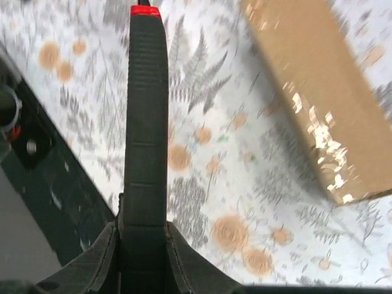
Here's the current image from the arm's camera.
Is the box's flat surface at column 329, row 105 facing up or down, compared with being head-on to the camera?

up

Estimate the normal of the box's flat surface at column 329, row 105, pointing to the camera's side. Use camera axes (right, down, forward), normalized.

x=-0.21, y=-0.11, z=-0.97

